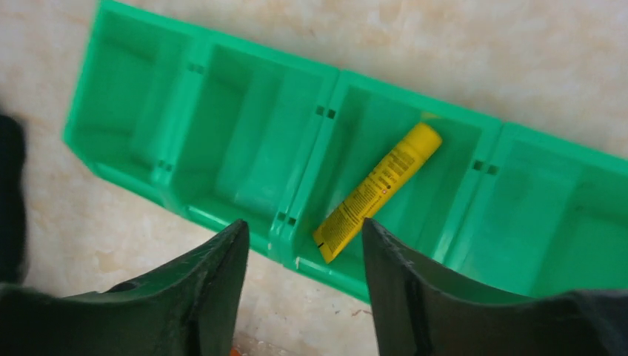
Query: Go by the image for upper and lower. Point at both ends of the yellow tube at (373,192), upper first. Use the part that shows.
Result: (433,130) and (316,252)
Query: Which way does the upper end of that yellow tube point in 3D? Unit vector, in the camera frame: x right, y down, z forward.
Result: [0.66, -0.73, -0.18]
